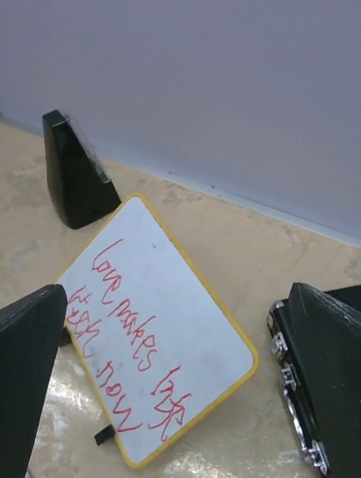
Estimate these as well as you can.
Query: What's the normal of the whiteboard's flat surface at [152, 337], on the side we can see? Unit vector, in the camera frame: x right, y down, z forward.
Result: x=-0.54, y=-0.25, z=-0.80
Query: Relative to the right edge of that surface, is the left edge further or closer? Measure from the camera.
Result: further
